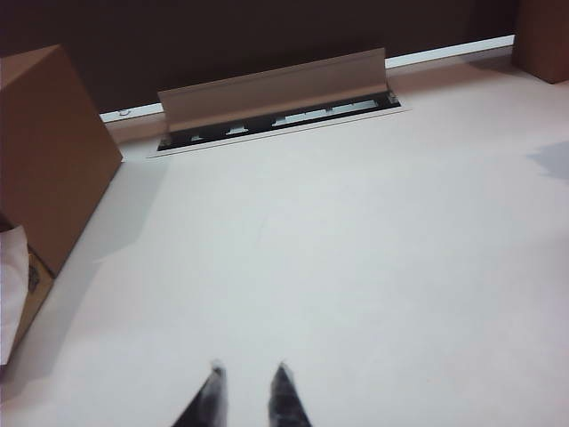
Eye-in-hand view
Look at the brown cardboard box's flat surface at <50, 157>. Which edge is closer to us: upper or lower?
The lower edge

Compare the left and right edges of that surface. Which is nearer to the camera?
The left edge

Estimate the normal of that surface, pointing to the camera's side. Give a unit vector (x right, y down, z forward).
x=0.98, y=-0.15, z=-0.13

